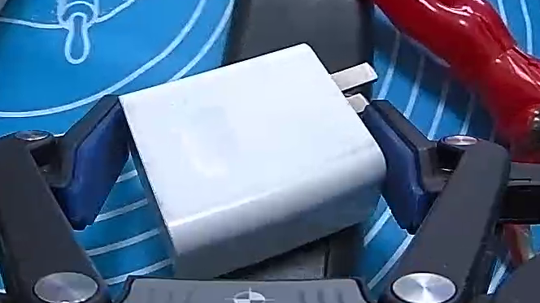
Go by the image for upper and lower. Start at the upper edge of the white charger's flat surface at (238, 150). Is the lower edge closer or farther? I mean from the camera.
Closer.
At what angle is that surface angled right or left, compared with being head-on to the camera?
Left by 3 deg.
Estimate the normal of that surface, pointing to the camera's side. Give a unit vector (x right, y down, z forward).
[0.00, -0.56, -0.83]
